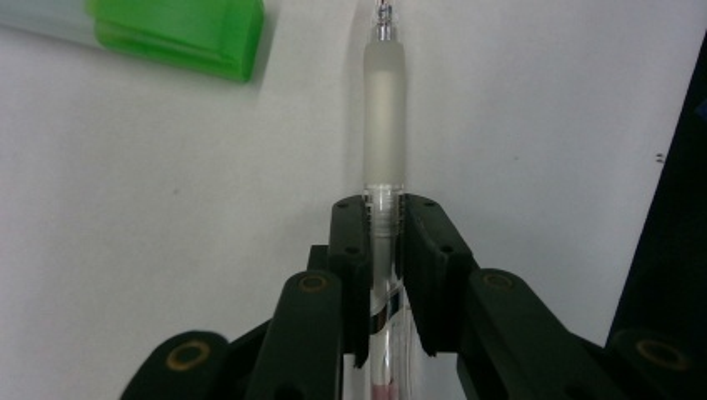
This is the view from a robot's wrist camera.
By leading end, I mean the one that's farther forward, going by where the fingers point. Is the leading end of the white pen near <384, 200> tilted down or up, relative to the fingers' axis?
up
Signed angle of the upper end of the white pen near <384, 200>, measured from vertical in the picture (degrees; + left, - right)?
1
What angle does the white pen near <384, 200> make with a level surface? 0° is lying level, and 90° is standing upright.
4°
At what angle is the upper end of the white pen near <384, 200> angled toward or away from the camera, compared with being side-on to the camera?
1° away from the camera
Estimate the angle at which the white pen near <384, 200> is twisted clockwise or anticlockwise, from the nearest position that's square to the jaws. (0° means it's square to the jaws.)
1° anticlockwise
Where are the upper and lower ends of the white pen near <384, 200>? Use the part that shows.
<381, 0> and <386, 399>
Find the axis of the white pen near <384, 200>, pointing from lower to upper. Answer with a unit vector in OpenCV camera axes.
[-0.01, -1.00, 0.02]
